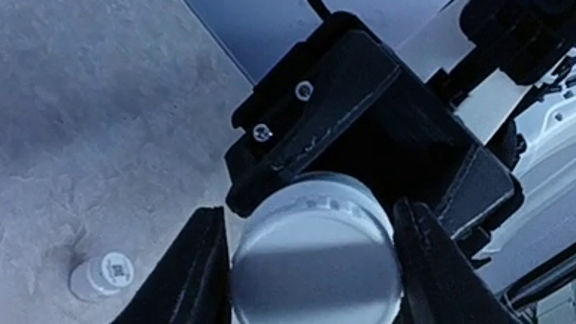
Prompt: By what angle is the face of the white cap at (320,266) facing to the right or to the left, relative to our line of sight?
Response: left by 3°

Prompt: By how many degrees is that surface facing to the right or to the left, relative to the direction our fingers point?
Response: left by 5°

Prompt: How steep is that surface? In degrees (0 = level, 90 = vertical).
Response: 68°

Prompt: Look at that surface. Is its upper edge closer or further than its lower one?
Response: closer

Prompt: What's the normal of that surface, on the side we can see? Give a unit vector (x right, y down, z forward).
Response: [-0.10, 0.13, -0.99]

